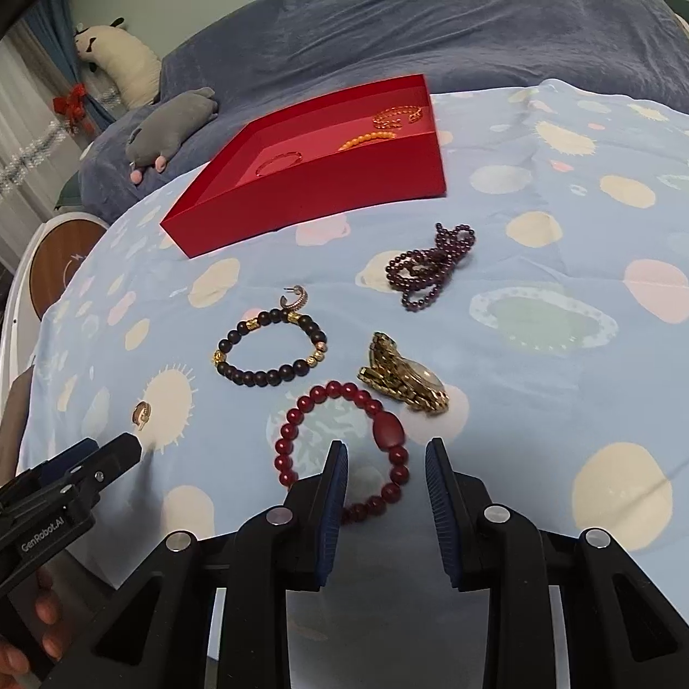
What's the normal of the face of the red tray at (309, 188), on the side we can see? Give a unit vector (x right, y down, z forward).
(-0.11, 0.84, -0.53)
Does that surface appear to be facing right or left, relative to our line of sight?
left
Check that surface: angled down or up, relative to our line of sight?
down
